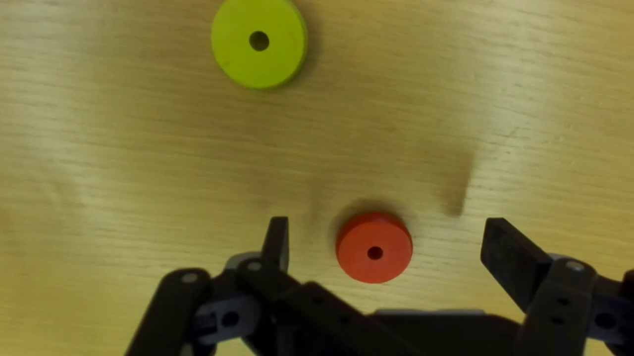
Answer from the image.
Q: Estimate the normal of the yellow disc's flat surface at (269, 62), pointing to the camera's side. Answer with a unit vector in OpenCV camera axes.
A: (-0.01, 0.36, -0.93)
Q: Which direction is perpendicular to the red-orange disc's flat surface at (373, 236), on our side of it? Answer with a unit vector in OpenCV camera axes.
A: (-0.02, 0.36, -0.93)
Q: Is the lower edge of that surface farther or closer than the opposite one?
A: Farther
